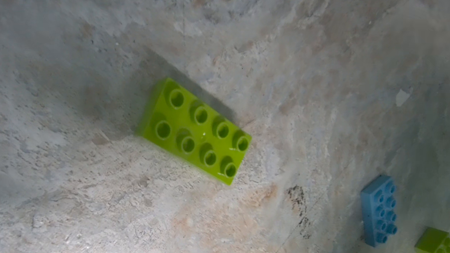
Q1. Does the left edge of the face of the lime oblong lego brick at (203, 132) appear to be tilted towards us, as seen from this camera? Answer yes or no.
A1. Yes

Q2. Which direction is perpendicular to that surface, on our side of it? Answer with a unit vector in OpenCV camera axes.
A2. [0.56, 0.03, -0.83]

